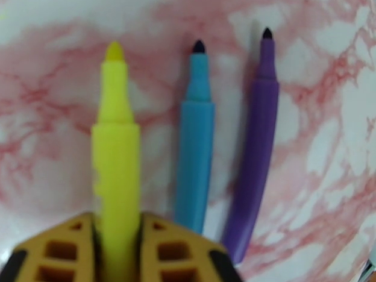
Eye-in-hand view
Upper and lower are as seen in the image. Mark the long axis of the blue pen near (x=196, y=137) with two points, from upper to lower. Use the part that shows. (x=199, y=40) and (x=185, y=232)
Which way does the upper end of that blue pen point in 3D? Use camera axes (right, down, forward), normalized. [0.06, -0.99, -0.13]
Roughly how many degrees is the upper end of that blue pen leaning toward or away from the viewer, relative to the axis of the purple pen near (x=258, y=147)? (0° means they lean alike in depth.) 0 deg.
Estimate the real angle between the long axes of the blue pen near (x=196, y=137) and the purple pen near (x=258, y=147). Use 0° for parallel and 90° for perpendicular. 4 deg.
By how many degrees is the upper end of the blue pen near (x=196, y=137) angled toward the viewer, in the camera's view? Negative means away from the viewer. 8
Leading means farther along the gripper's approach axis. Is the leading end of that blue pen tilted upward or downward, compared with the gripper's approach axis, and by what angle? Up by 62 deg.
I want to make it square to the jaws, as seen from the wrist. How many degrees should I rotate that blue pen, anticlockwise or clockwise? Turn it anticlockwise by 3 deg.
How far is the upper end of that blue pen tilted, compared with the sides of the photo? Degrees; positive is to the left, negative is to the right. -4
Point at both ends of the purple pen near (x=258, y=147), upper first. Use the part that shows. (x=267, y=28) and (x=226, y=262)
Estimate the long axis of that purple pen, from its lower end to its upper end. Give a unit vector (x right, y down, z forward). [0.14, -0.98, -0.13]
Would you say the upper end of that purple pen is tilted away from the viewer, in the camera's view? No.
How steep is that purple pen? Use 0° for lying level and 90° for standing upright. 1 deg.
